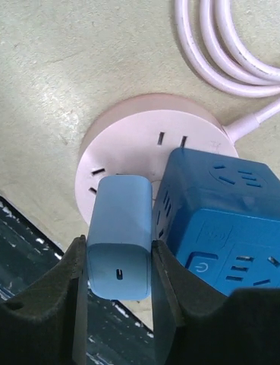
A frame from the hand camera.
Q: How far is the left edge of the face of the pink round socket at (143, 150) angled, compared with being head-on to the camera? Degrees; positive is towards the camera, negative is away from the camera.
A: 3
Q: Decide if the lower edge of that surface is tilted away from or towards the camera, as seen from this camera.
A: Away
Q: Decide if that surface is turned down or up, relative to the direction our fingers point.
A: Up
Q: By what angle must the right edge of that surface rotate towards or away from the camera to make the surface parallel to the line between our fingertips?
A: 0°
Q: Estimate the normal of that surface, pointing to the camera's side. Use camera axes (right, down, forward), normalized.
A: (0.04, 0.49, -0.87)
